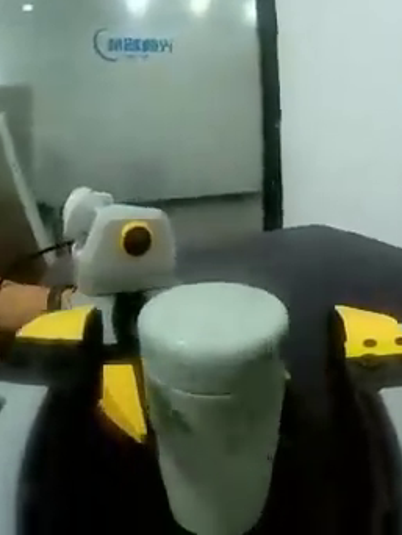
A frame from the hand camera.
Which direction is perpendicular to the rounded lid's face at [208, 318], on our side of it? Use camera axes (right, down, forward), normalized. (-0.04, -0.91, -0.40)
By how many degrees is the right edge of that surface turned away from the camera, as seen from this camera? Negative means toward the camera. -4
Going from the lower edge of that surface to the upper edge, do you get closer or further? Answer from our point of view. further
